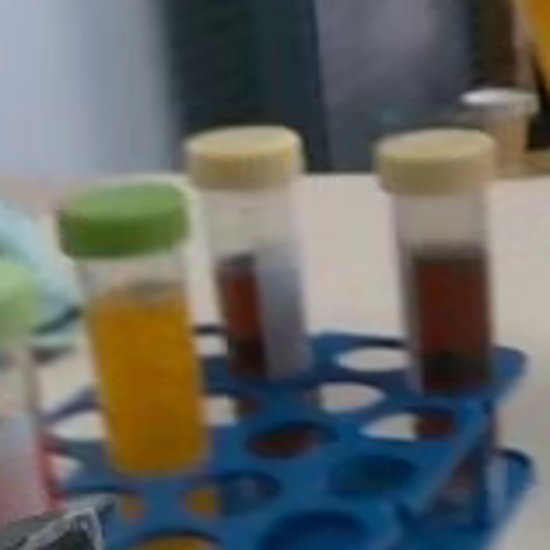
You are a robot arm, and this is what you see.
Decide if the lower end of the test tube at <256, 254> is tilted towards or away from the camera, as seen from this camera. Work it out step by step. Ends: lower <274, 379>; upper <237, 126>
Axis, upper to lower (right, down, forward): x=0.13, y=0.96, z=0.25
Result: away
